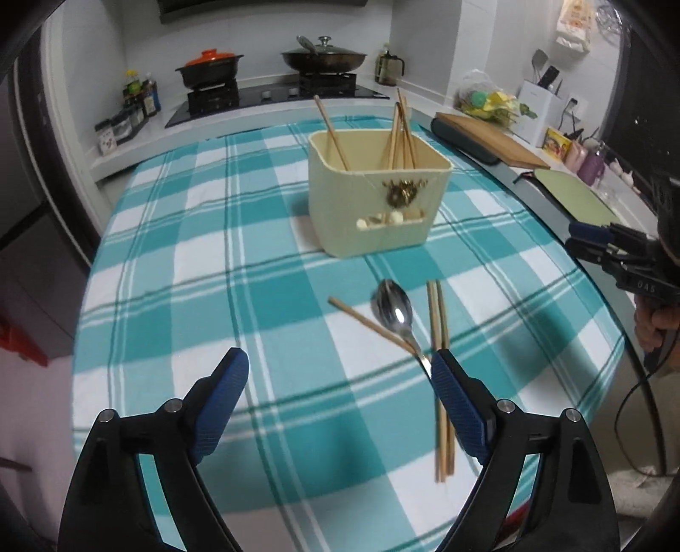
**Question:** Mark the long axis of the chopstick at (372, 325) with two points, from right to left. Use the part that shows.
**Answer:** (415, 352) and (328, 298)

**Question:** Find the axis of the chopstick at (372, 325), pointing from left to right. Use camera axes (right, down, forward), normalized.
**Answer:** (0.81, 0.49, -0.32)

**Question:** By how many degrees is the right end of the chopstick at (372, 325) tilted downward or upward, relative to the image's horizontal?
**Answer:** 32 degrees downward

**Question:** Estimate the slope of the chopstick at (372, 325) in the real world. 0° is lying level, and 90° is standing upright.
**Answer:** 0 degrees

